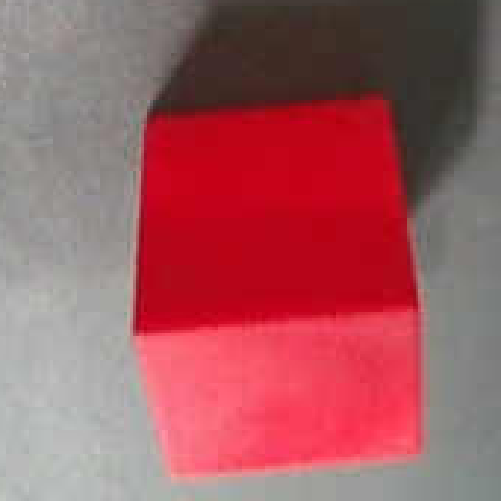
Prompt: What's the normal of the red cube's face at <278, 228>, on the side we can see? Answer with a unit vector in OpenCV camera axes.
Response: x=-0.10, y=-0.59, z=-0.80

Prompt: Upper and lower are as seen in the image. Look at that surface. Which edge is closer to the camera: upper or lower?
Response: Lower.

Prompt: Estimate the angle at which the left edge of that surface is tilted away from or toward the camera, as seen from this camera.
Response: 6 deg away.

